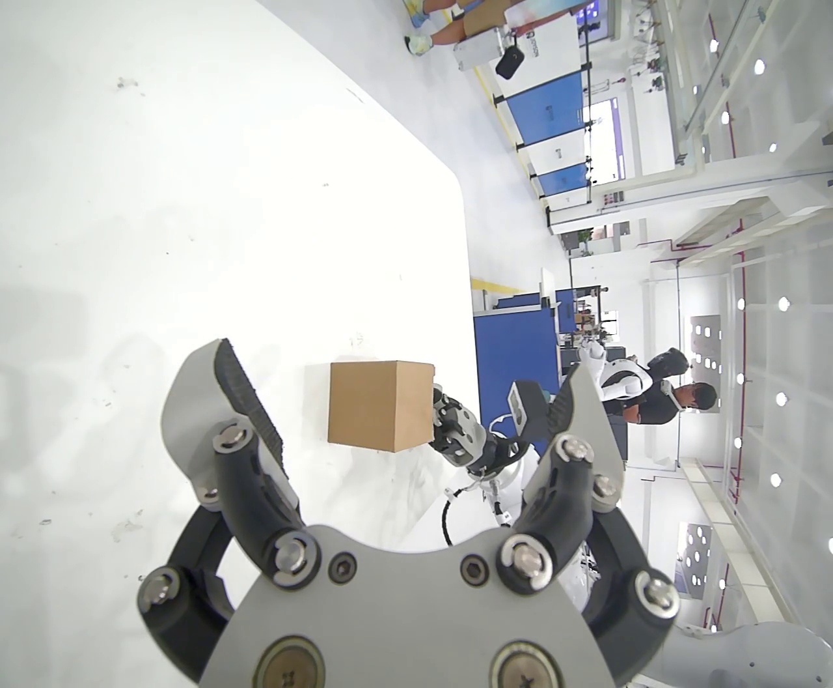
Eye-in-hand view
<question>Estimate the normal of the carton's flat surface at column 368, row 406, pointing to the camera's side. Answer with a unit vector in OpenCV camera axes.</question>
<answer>(-0.45, -0.11, -0.88)</answer>
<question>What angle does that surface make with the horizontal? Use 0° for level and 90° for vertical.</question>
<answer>88 degrees</answer>
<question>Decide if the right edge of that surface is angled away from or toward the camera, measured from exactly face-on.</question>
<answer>toward the camera</answer>
